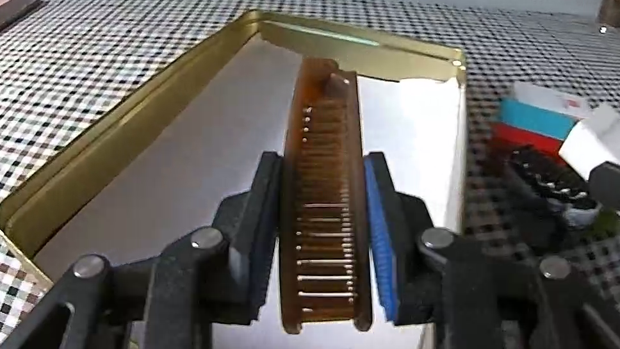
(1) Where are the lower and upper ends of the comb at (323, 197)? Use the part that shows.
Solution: (320, 334) and (326, 57)
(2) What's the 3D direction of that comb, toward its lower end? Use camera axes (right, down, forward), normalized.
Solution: (-0.04, 0.87, -0.49)
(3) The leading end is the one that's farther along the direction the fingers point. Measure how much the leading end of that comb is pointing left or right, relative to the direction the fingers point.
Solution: 2 degrees right
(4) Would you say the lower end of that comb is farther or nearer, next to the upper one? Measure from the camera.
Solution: Nearer
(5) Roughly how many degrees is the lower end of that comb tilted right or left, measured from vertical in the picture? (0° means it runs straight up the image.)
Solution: 1 degree left
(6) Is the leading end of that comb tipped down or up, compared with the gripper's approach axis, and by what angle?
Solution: 29 degrees up
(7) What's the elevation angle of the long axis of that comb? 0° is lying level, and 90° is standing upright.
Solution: 15 degrees
